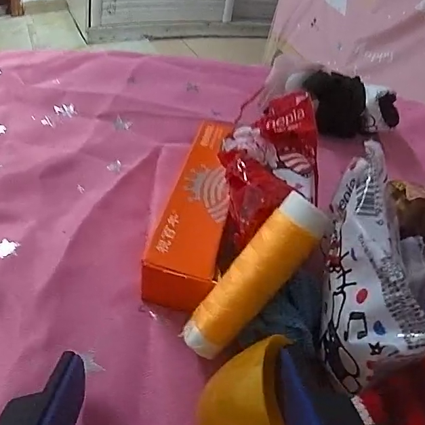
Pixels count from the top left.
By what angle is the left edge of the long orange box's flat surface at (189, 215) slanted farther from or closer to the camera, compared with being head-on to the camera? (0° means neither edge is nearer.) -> closer to the camera by 7°
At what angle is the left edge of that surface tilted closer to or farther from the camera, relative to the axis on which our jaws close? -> closer to the camera by 3°
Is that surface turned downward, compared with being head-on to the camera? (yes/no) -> no
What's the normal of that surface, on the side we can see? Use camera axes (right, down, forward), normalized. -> (0.13, -0.69, -0.71)
